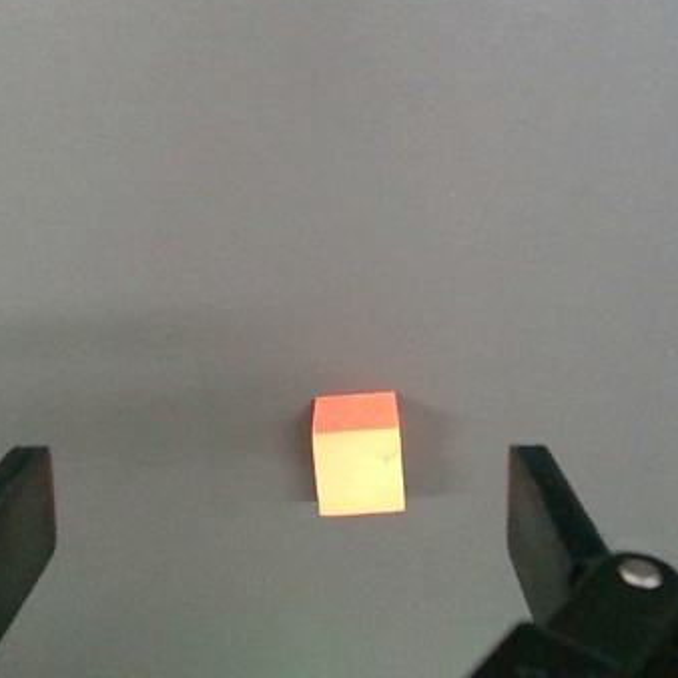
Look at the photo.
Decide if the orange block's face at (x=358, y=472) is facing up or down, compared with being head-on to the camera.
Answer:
Down
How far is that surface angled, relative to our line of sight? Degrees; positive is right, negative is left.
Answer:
1
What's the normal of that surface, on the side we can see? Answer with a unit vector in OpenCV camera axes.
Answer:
x=0.00, y=0.32, z=-0.95
